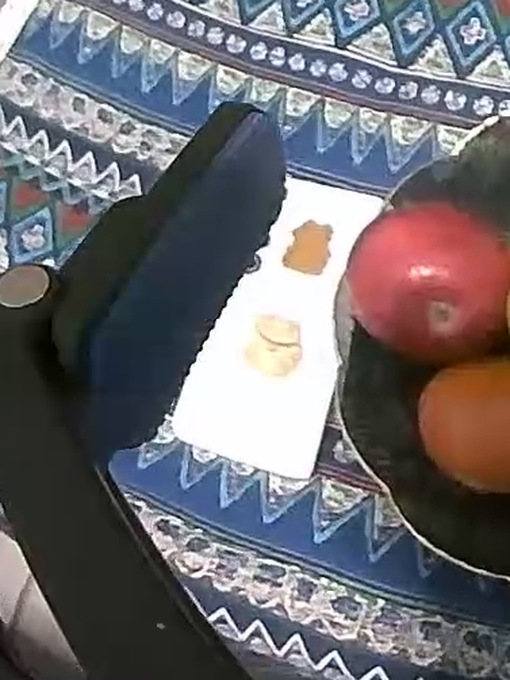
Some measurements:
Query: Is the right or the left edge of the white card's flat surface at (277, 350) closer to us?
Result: the right edge
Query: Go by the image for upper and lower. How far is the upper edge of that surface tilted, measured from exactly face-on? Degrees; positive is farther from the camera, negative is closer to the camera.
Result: 18
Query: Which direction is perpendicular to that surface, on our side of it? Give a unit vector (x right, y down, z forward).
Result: x=-0.31, y=-0.31, z=-0.90
